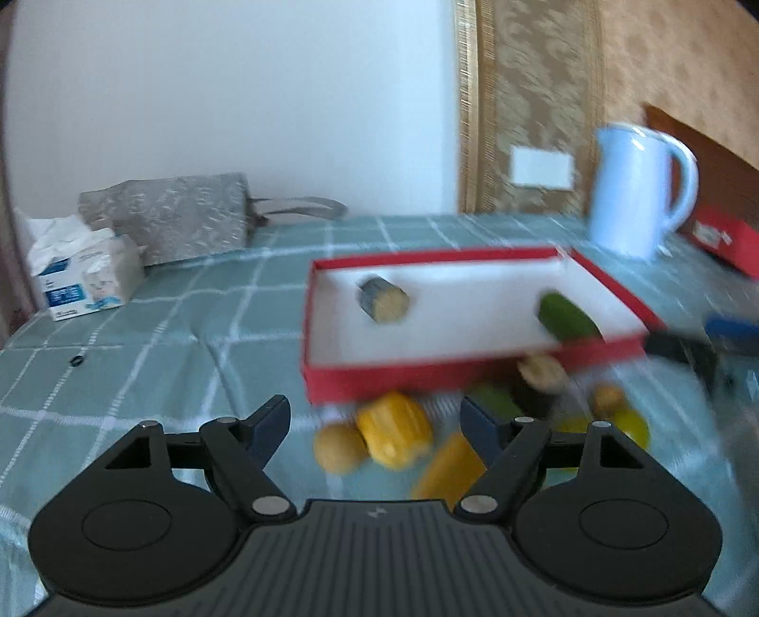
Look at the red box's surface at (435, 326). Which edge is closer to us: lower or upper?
lower
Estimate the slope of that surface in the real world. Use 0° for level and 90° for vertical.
1°
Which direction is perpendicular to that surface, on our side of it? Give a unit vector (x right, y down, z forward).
[-0.01, -0.86, -0.51]
